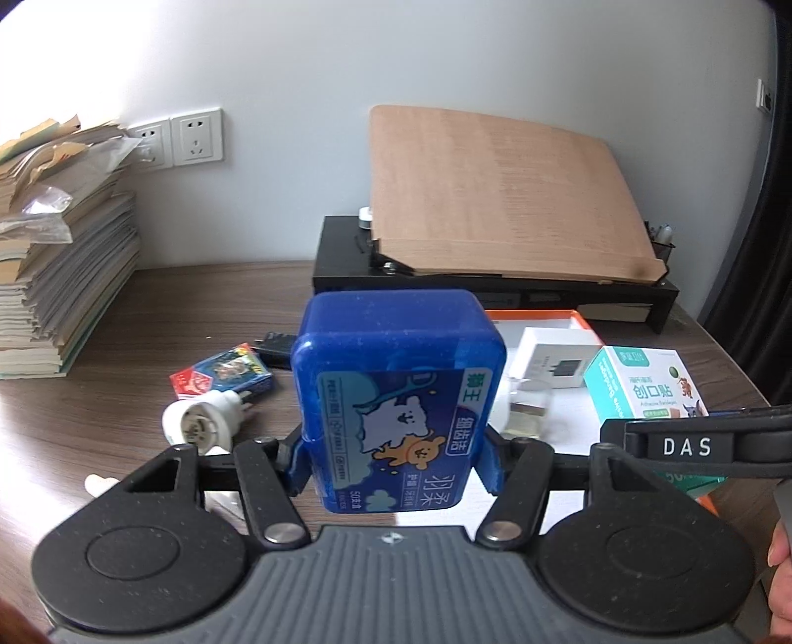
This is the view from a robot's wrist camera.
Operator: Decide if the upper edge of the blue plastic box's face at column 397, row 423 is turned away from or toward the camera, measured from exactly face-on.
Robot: Toward.
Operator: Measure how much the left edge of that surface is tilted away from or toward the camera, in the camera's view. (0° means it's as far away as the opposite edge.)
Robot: 8° toward.
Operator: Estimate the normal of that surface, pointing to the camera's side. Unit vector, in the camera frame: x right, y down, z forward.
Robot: x=0.10, y=0.49, z=-0.86
